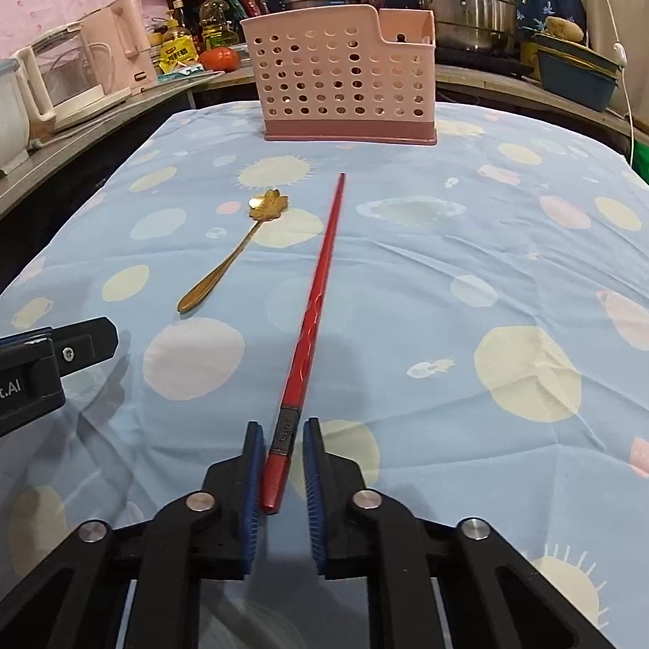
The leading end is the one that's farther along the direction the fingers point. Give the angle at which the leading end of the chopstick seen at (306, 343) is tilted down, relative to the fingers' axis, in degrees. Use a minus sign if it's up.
-38

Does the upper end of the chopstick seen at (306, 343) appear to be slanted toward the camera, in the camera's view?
no

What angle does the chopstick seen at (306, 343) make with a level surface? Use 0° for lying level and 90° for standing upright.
1 degree

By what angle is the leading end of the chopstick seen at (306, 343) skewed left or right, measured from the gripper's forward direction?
15 degrees right

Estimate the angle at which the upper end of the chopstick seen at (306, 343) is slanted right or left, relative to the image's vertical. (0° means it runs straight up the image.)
13 degrees right

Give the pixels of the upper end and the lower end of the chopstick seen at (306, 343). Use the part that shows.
(343, 173) and (265, 513)

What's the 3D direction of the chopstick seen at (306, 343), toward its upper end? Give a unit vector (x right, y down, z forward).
x=0.14, y=-0.73, z=0.66

